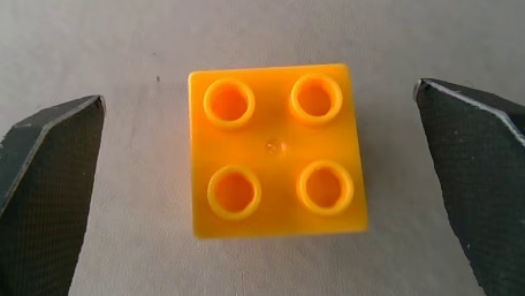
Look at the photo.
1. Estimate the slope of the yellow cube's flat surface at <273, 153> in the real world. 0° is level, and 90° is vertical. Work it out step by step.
Normal (right, down, forward): [-0.01, -0.07, -1.00]
Up: [0.03, -0.15, -0.99]
Result: 5 degrees
